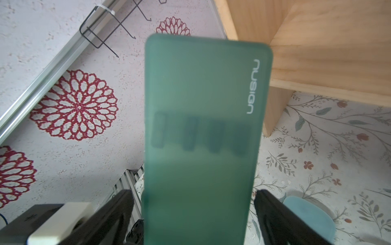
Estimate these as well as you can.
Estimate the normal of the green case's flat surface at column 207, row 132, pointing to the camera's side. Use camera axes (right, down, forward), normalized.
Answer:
(0.04, 0.21, -0.98)
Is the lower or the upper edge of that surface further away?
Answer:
Lower.
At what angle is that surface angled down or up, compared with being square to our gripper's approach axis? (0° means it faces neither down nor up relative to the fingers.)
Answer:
Up by 15 degrees.
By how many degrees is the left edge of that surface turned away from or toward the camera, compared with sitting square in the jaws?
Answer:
Toward by 2 degrees.
